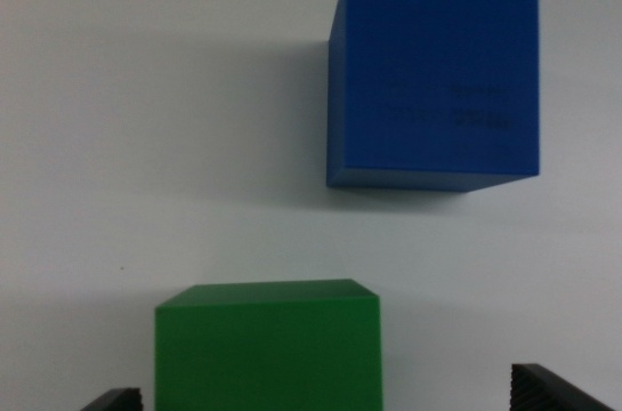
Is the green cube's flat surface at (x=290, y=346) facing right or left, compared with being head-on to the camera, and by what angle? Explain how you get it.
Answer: Normal (right, down, forward): (-0.05, -0.05, -1.00)
Result: left by 5 degrees
